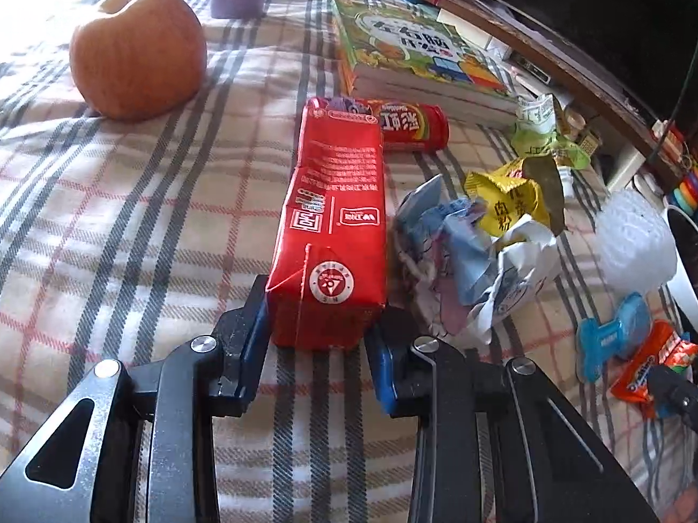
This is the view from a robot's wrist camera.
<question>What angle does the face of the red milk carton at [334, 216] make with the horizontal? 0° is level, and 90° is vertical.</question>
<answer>6°</answer>
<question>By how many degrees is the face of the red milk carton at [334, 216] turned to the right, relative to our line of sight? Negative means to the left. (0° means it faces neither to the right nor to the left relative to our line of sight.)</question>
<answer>10</answer>
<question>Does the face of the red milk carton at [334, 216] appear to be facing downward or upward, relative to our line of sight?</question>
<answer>upward</answer>
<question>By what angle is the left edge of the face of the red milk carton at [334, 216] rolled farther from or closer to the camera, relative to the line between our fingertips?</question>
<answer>closer to the camera by 4°</answer>
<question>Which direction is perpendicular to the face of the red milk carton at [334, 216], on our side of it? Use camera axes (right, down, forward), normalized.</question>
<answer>[0.17, -0.52, -0.84]</answer>
